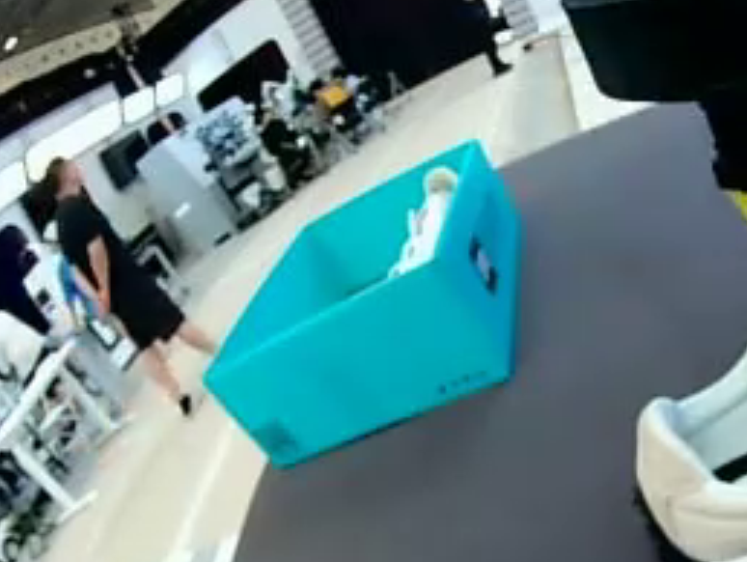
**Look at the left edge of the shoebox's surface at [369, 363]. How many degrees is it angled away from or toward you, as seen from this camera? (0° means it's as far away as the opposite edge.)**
away by 13 degrees

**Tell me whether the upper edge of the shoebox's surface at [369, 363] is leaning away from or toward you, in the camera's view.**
toward

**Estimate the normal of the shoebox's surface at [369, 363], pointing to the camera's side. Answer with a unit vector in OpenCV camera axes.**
x=-0.19, y=0.51, z=-0.84

